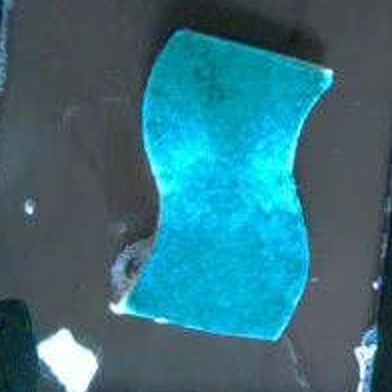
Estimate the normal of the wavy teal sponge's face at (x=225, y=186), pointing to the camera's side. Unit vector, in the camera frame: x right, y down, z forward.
(0.03, 0.17, -0.98)
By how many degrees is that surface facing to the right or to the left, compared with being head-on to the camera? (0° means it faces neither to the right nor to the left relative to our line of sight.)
to the right by 5 deg
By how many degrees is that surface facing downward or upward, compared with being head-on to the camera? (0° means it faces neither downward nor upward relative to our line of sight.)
downward by 9 deg
